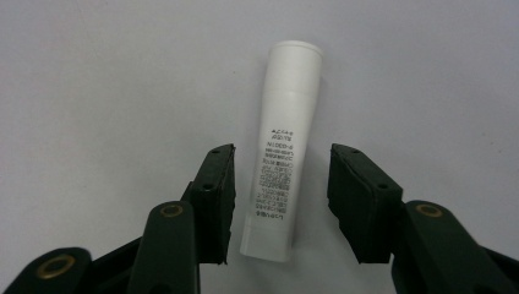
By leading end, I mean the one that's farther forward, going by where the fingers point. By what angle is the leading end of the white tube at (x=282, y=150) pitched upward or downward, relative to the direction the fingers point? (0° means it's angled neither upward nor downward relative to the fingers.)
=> Upward by 70 deg.
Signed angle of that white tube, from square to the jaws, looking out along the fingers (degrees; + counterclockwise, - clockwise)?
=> -10
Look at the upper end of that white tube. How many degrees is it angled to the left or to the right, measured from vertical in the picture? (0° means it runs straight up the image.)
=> To the right by 9 deg.
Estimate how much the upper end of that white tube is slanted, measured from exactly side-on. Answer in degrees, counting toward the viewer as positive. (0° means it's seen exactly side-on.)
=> -3
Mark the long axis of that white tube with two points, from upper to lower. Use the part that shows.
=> (x=299, y=41) and (x=264, y=258)
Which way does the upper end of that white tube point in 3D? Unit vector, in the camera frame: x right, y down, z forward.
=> (0.16, -0.99, 0.04)
